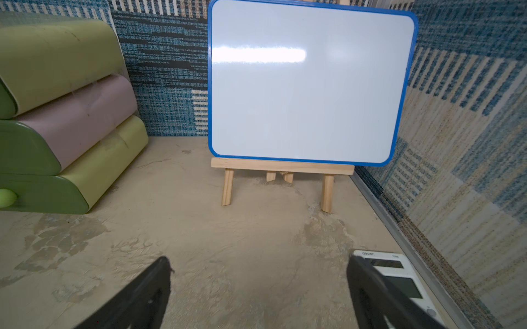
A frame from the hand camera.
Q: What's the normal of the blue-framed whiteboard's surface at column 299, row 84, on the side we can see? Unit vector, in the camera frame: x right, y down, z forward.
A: x=0.04, y=0.23, z=-0.97
